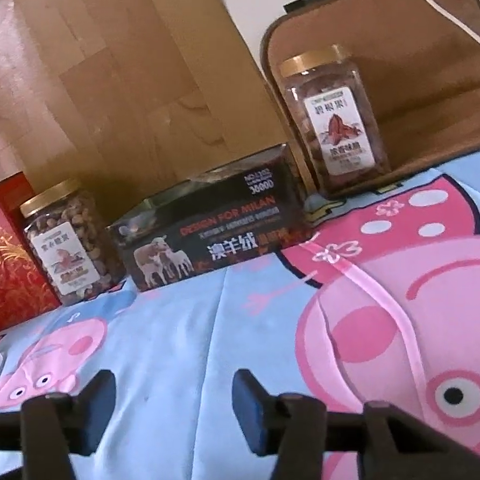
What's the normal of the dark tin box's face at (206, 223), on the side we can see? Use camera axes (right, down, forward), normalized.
(-0.16, 0.36, -0.92)
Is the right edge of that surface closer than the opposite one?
Yes
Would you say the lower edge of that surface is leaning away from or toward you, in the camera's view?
Away
